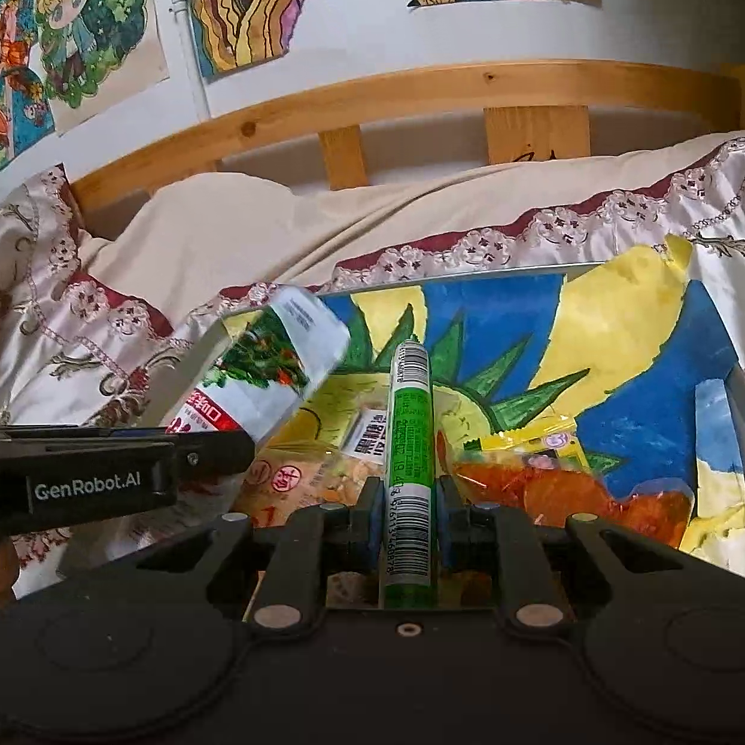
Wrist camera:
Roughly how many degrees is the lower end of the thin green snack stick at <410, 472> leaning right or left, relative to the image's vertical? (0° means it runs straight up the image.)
left by 2°
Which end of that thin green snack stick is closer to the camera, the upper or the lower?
lower
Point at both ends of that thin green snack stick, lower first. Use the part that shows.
<405, 608> and <414, 335>
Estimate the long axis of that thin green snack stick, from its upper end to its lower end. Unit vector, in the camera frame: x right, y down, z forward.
x=-0.09, y=0.65, z=-0.75
